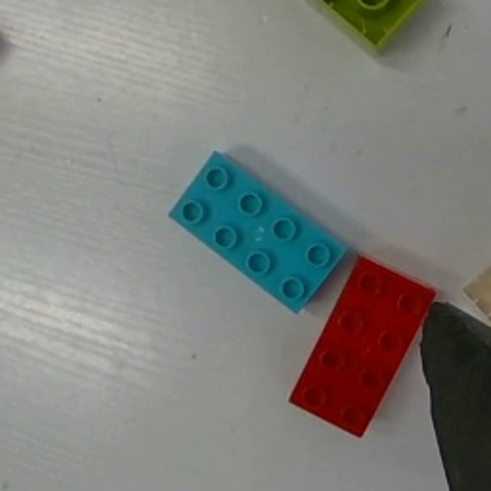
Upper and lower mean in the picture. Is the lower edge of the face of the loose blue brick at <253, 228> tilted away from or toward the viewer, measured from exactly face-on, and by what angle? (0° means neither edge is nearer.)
2° away from the viewer.
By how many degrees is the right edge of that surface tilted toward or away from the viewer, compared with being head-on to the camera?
6° toward the viewer.
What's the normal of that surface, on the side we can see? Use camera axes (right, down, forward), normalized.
x=-0.11, y=0.05, z=-0.99
